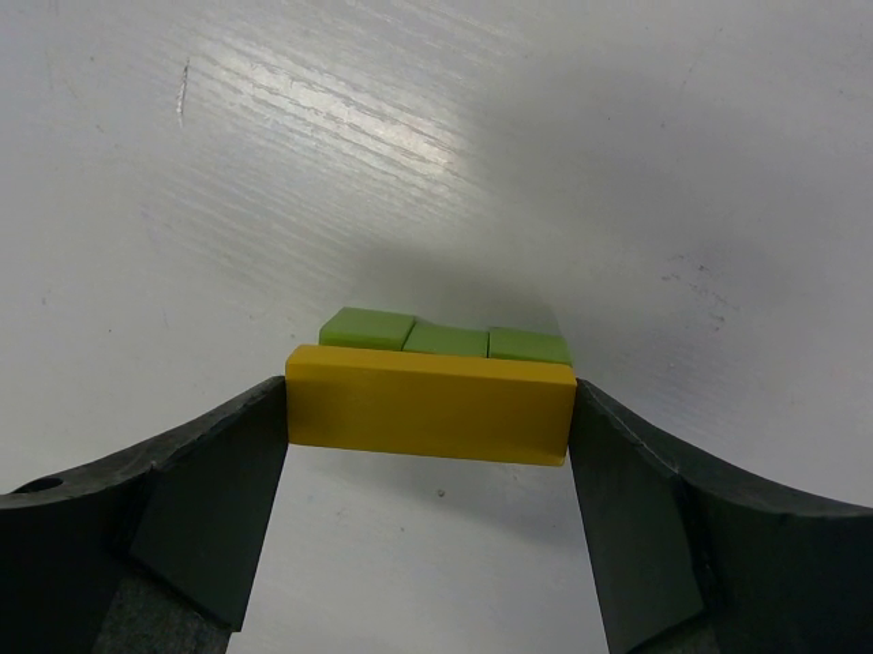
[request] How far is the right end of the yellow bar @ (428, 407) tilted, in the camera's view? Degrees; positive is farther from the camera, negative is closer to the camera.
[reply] -3
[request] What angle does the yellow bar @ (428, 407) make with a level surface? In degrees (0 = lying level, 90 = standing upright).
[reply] 2 deg
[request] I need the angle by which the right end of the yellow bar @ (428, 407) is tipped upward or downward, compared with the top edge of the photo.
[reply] Downward by 6 deg
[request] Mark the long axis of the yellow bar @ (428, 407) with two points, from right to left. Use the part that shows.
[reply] (573, 422) and (282, 391)
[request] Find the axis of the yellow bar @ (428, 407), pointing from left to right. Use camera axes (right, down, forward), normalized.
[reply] [0.99, 0.10, -0.04]
